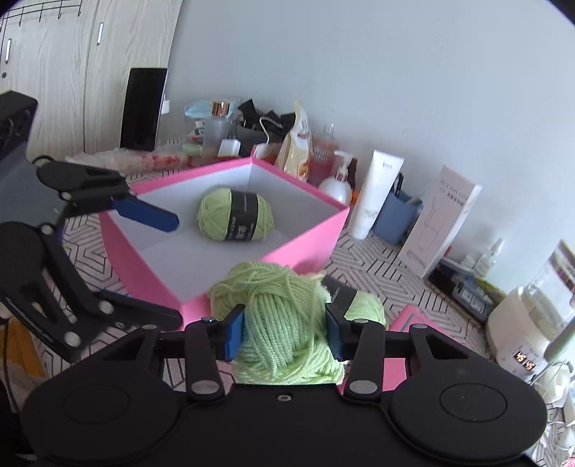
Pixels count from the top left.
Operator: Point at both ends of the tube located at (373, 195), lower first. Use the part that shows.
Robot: (354, 237) and (391, 153)
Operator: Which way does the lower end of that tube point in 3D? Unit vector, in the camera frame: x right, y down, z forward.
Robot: (-0.27, 0.83, 0.49)
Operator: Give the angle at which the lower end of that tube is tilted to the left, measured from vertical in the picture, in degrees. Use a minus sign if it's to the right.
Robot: 24
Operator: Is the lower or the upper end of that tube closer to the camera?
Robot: The upper end
